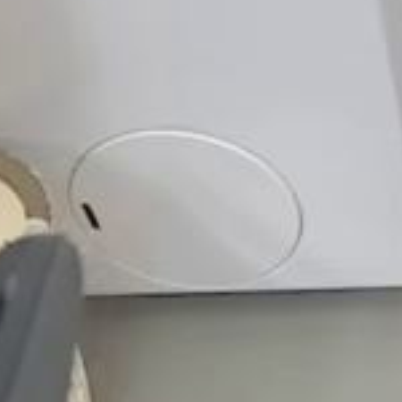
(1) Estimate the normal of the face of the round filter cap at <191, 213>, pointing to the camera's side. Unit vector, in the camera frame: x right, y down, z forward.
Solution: x=-0.18, y=0.73, z=-0.65
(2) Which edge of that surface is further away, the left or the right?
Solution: left
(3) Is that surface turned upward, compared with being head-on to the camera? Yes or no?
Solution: no
